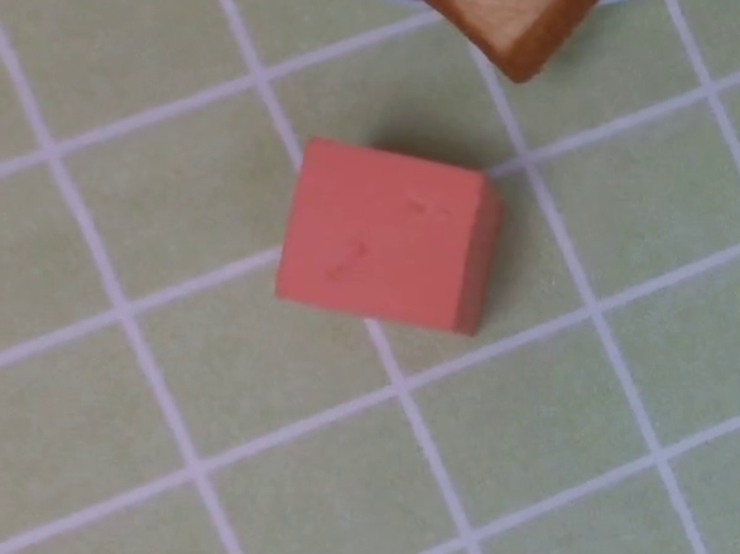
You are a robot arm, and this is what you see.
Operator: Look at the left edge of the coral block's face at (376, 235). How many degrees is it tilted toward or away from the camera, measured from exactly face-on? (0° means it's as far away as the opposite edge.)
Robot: Away by 7°.
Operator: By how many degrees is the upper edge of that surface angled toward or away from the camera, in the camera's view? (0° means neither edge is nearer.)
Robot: Away by 2°.
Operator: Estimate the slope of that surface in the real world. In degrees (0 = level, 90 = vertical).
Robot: 8°.
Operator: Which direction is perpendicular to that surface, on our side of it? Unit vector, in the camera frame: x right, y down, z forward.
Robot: (-0.12, 0.00, -0.99)
